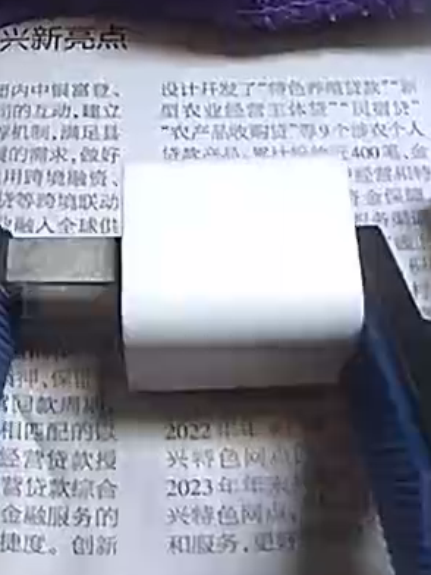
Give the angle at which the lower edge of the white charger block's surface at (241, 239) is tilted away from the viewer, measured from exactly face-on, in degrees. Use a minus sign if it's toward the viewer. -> -26
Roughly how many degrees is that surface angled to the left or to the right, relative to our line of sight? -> 4 deg right
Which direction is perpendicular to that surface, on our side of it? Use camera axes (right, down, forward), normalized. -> [0.03, -0.39, -0.92]
